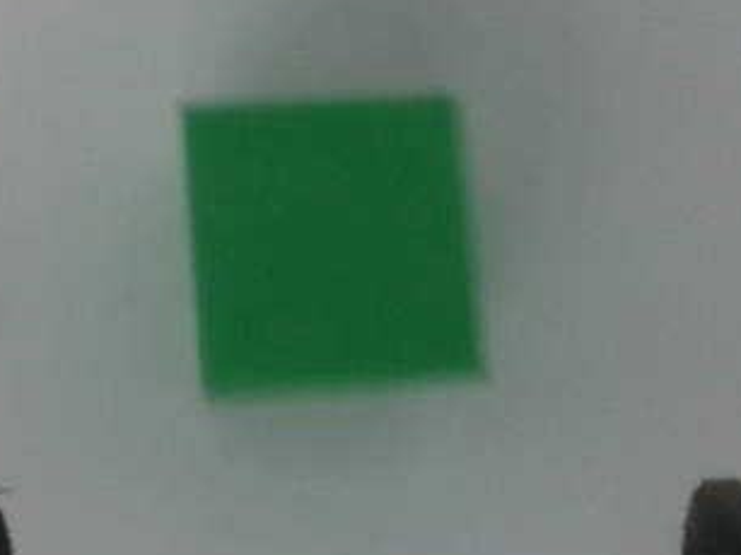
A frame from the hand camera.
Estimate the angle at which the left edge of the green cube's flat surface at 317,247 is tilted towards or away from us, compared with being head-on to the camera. Towards us by 4 deg.
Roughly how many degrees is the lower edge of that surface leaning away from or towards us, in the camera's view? Towards us by 6 deg.
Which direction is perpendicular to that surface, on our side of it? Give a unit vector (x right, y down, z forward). (0.12, -0.07, -0.99)
